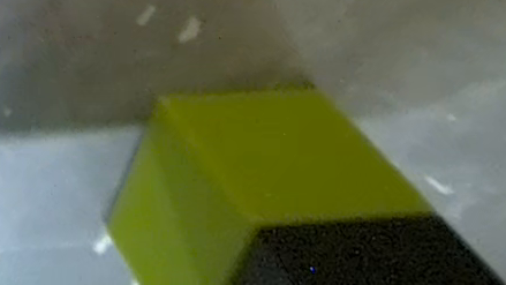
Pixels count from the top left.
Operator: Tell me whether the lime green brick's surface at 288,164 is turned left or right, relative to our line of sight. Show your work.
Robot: Normal (right, down, forward): x=0.38, y=-0.64, z=-0.67
Result: right
